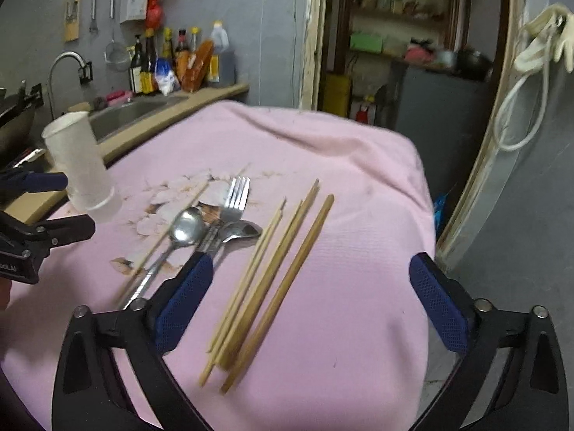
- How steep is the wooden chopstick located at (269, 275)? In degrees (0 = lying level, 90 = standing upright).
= 1 degree
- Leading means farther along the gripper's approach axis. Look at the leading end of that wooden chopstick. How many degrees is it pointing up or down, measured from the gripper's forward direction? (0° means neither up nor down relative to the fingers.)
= 19 degrees up
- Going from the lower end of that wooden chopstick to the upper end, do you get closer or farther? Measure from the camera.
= Farther
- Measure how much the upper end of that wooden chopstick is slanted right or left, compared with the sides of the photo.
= 28 degrees right
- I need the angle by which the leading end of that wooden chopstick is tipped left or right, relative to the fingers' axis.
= 18 degrees right
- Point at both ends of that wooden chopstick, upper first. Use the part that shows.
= (318, 180) and (220, 367)
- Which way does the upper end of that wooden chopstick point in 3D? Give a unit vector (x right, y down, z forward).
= (0.36, -0.63, 0.69)
